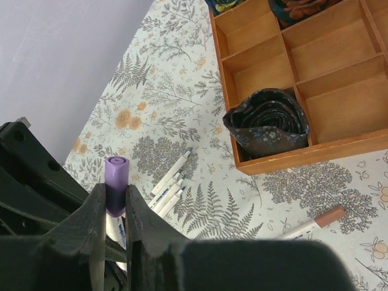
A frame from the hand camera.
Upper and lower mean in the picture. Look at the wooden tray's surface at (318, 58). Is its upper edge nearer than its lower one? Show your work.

Normal (right, down, forward): [-0.48, -0.29, -0.83]
Result: no

